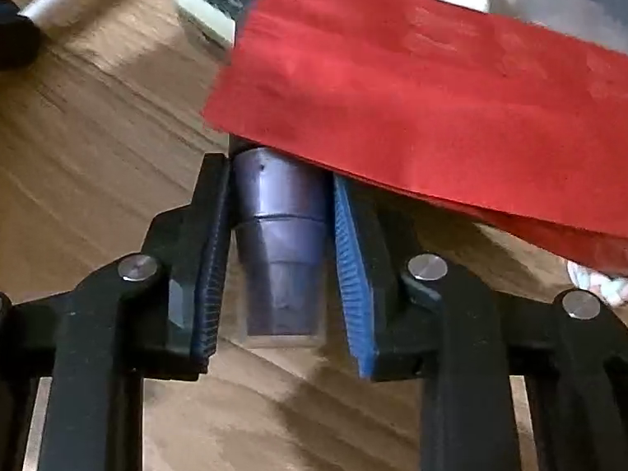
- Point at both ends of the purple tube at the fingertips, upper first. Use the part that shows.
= (279,146) and (283,340)
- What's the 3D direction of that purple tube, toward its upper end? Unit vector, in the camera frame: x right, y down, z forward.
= (-0.04, -1.00, 0.09)
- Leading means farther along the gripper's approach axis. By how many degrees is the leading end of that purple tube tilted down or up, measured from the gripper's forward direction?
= Up by 49 deg
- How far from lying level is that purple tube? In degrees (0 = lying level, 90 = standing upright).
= 13 deg
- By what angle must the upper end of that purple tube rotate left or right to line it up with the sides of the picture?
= Turn it right by 1 deg
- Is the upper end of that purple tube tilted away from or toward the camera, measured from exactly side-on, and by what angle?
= Away by 4 deg
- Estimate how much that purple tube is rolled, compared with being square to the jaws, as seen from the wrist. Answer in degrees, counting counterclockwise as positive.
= 1
